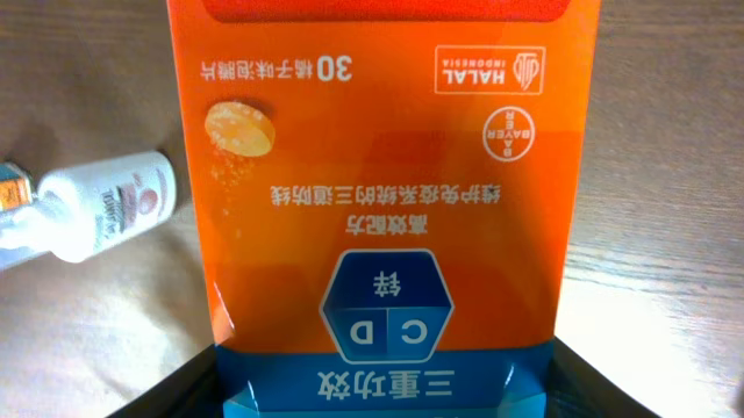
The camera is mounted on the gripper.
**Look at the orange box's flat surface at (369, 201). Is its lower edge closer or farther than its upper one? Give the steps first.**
Normal (right, down, forward): x=0.01, y=0.18, z=-0.98
Result: Farther.

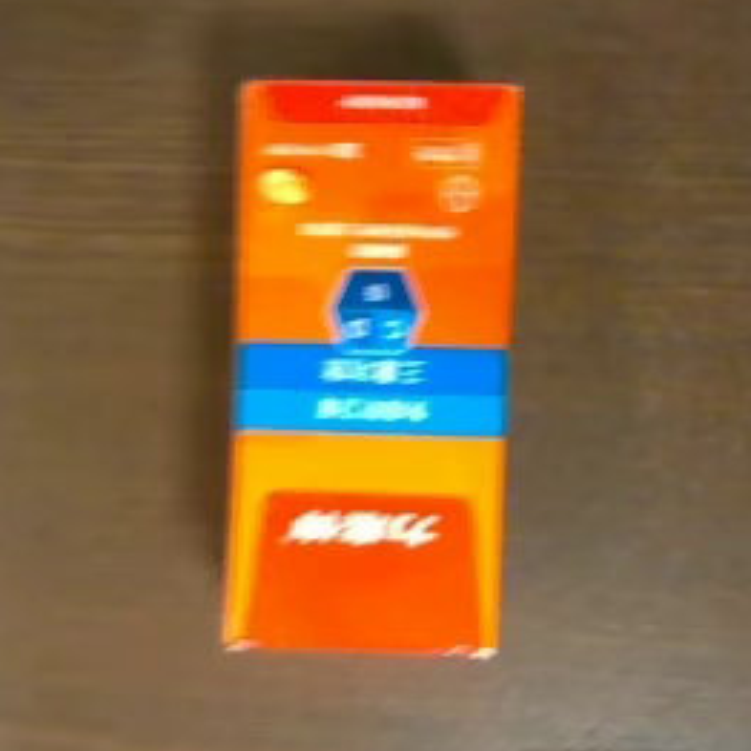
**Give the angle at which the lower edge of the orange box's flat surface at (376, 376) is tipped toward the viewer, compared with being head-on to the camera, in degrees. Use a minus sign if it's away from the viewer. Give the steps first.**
Normal (right, down, forward): x=0.07, y=-0.02, z=-1.00
Result: 1

